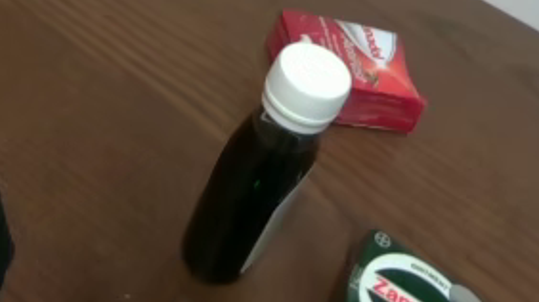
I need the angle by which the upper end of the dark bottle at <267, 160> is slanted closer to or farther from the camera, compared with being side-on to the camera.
41° closer to the camera
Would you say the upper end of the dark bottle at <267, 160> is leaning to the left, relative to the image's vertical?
no
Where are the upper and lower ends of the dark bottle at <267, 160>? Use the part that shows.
<332, 53> and <196, 276>
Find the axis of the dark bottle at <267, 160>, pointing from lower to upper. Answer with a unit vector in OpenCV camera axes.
[0.41, -0.67, -0.62]
